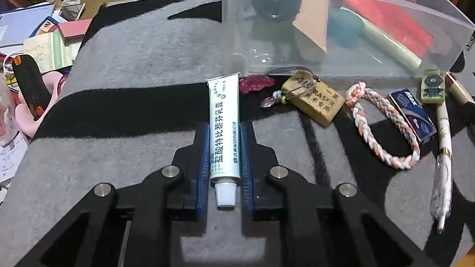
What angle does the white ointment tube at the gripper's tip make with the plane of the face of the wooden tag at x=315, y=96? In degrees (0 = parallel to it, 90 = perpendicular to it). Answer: 4 degrees
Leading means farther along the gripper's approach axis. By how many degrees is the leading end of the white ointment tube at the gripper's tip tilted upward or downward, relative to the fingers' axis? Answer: 36 degrees up
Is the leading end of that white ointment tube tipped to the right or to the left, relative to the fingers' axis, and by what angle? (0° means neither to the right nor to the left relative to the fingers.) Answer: 2 degrees left
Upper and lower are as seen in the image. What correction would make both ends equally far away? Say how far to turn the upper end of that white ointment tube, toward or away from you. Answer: Turn it 23 degrees toward me
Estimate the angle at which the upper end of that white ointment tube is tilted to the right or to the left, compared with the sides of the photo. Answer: 2 degrees left
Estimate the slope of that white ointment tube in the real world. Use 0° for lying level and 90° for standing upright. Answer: 6 degrees
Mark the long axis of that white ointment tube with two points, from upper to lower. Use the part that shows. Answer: x=222, y=73 and x=226, y=210
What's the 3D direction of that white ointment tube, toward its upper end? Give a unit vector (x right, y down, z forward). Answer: x=-0.05, y=-0.92, z=0.39
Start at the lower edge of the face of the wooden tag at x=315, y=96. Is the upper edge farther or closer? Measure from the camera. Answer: Farther
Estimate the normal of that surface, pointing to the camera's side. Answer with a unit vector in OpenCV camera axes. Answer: x=0.05, y=-0.45, z=-0.89
